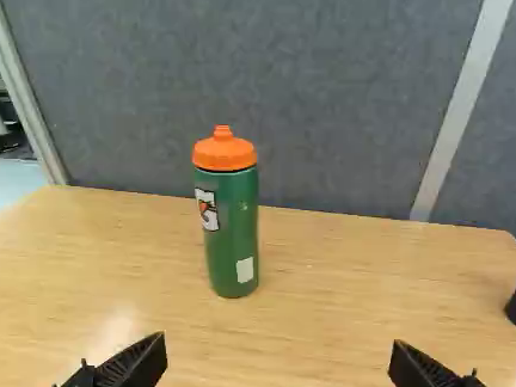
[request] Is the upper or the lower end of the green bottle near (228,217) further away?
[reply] lower
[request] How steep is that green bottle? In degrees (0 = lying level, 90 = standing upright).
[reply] 86 degrees
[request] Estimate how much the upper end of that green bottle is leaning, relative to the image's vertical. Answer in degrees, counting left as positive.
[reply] 4
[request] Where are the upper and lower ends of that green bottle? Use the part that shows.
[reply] (221,125) and (234,297)
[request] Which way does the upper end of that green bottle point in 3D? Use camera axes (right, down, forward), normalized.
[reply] [0.01, -0.93, -0.37]
